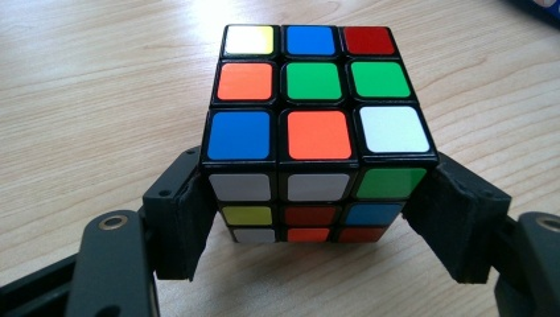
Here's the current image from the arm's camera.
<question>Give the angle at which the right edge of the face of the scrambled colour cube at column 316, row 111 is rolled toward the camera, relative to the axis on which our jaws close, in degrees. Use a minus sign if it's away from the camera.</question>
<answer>1</answer>
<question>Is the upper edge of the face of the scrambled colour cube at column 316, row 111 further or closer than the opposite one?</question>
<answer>further</answer>
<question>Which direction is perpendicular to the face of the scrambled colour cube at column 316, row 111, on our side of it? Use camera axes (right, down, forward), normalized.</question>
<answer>(-0.01, -0.49, -0.87)</answer>
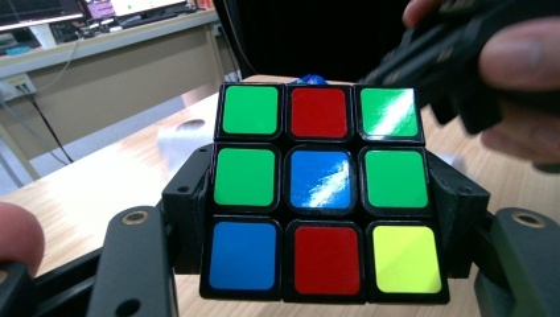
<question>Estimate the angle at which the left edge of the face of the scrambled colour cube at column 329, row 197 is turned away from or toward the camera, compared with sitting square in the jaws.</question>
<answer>2° away</answer>
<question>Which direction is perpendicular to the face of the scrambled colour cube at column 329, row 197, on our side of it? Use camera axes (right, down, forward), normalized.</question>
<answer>(-0.03, -0.40, -0.92)</answer>
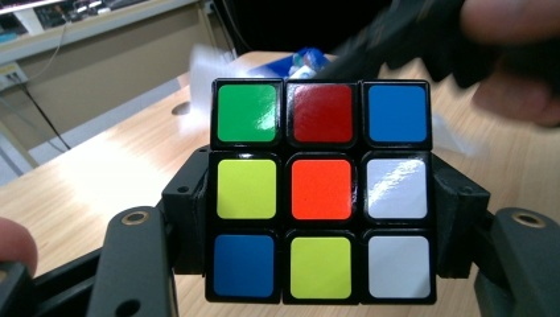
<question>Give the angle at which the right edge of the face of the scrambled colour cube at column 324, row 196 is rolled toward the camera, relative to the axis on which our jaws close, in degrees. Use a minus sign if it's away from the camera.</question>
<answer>2</answer>
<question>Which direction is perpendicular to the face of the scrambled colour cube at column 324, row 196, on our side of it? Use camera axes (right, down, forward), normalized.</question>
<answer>(-0.03, -0.12, -0.99)</answer>
